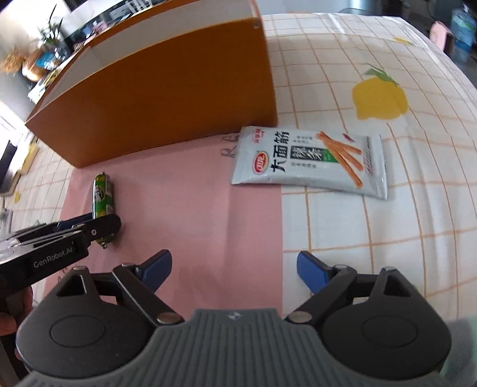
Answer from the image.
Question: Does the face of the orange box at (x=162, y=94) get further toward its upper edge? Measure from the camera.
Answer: No

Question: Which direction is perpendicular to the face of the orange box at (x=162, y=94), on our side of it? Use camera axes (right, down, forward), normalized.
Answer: [0.02, 0.90, -0.44]

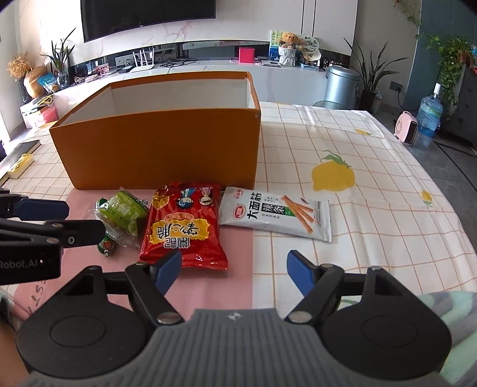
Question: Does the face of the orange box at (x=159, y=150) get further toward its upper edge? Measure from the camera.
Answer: No

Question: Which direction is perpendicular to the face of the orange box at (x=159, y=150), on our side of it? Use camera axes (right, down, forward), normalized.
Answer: [0.01, 0.69, -0.73]

